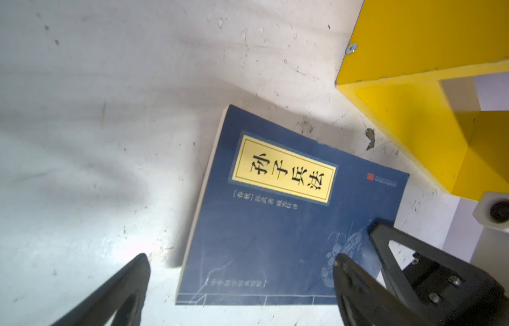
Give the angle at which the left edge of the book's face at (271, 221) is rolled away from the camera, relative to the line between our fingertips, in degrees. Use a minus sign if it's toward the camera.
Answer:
-19
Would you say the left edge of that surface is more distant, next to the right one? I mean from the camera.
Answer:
No
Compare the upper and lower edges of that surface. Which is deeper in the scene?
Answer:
Lower
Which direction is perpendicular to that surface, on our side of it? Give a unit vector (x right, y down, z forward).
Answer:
(0.39, 0.12, -0.91)
